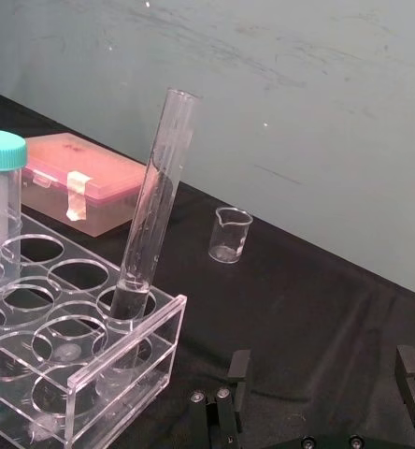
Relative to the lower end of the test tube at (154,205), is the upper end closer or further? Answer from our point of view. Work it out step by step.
Ends: upper (186,92); lower (123,320)
Axis, lower to upper (right, down, forward): (0.28, -0.93, -0.24)
Result: Closer.
